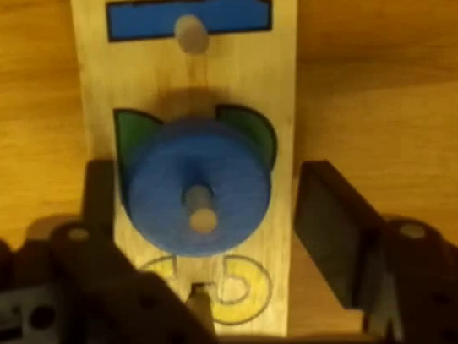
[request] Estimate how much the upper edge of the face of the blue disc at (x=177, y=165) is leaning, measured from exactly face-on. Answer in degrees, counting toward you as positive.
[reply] 25
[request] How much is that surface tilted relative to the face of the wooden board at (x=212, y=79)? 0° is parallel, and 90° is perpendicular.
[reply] 3 degrees
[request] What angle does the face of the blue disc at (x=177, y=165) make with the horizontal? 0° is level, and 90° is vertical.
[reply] 3 degrees
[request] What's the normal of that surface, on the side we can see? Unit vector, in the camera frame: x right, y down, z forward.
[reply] x=0.11, y=0.43, z=-0.90
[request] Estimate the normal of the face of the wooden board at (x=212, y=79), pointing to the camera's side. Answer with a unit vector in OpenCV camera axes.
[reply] x=0.15, y=0.42, z=-0.89
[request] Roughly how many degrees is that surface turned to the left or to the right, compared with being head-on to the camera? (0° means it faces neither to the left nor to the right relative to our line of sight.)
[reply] right by 8 degrees
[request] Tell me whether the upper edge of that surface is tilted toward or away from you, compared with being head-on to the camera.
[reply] toward
